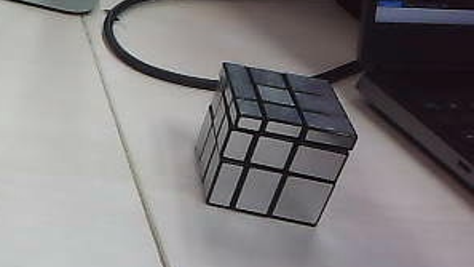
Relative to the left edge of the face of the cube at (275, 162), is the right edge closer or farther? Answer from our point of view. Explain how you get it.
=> Normal (right, down, forward): (0.11, 0.53, -0.84)
Result: farther
